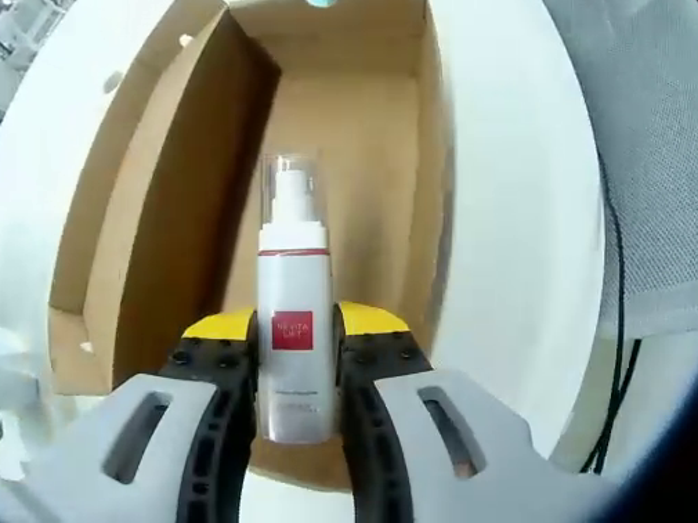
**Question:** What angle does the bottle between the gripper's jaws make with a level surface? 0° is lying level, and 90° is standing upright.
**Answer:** 4°

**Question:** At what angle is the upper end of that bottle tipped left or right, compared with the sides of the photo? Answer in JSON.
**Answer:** {"direction": "left", "degrees": 3}

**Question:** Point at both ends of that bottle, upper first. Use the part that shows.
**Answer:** (287,156) and (302,444)

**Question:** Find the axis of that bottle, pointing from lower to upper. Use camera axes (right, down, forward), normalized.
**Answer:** [-0.11, -0.98, 0.14]

